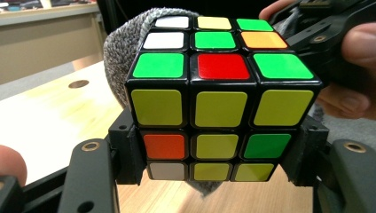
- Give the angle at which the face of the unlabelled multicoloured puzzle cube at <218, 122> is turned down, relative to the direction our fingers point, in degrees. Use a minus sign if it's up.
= 22
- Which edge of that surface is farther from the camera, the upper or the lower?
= lower
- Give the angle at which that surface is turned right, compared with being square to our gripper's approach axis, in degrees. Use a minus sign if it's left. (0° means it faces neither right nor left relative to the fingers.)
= -1
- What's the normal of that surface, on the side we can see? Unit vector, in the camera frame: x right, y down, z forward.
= [-0.02, 0.64, -0.77]
